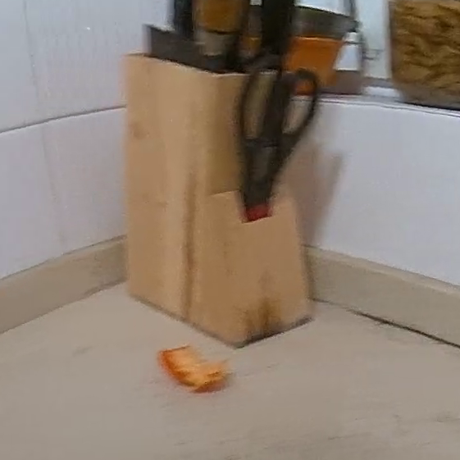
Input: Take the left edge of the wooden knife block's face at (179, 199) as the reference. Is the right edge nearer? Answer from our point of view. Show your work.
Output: Normal (right, down, forward): (-0.77, 0.21, -0.60)
Result: Yes
